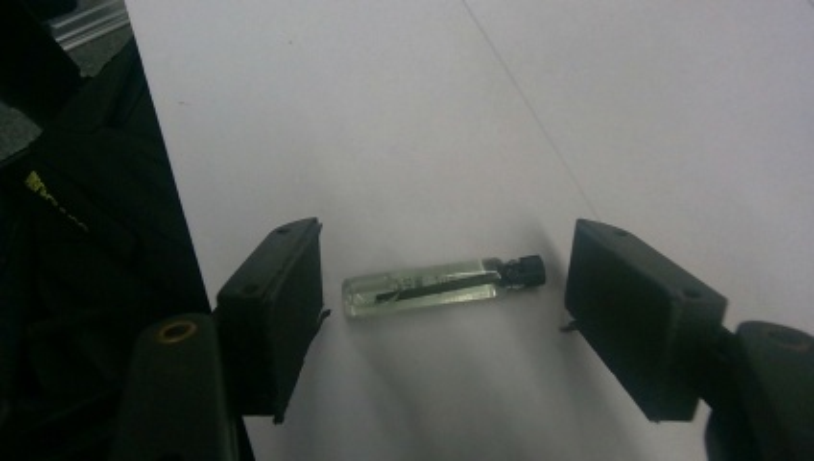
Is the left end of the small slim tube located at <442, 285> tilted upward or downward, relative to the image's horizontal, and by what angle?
downward by 9 degrees
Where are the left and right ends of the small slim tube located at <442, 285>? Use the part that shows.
<343, 300> and <544, 270>
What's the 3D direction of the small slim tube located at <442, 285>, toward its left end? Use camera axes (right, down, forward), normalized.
(-0.99, 0.15, 0.03)
